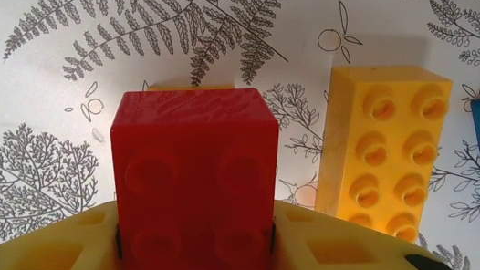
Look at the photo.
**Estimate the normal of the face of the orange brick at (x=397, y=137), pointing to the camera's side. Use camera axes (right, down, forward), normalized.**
[0.13, 0.43, -0.89]

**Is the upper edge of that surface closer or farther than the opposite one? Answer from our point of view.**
closer

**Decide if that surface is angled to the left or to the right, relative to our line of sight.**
right

